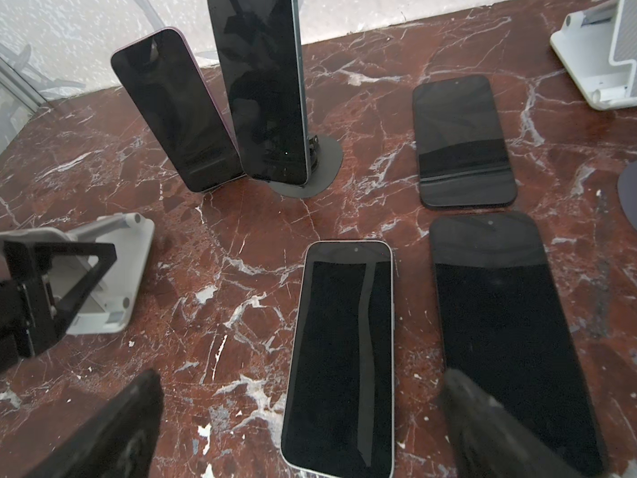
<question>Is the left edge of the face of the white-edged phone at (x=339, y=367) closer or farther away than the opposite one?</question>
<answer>farther away</answer>
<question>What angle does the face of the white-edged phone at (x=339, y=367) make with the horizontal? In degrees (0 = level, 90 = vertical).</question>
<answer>3°</answer>
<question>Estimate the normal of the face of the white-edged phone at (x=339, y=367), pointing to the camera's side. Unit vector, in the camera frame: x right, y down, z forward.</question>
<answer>x=-0.25, y=-0.43, z=-0.87</answer>
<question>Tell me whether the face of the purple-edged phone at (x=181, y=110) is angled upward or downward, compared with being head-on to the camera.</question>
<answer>down</answer>
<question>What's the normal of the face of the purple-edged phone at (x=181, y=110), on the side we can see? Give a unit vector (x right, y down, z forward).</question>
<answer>x=0.14, y=0.63, z=-0.76</answer>
